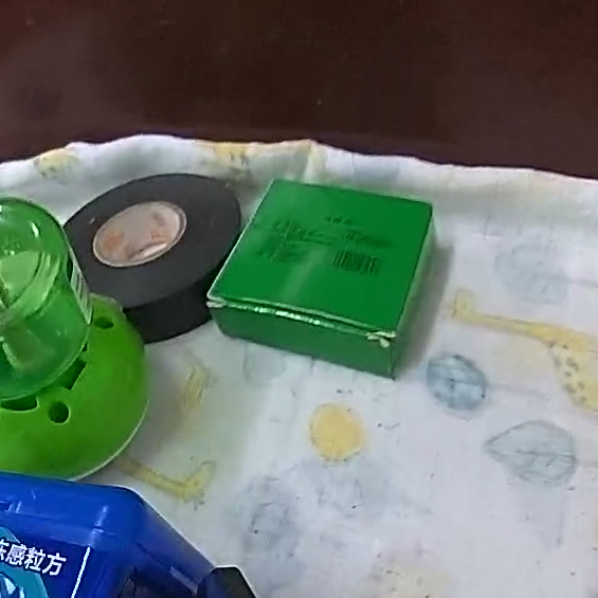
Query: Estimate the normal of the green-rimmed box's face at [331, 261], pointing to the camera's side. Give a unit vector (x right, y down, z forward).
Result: (-0.12, -0.67, -0.73)
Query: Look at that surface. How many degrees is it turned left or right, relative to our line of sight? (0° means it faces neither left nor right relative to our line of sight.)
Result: left by 7°
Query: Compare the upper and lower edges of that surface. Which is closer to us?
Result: the lower edge
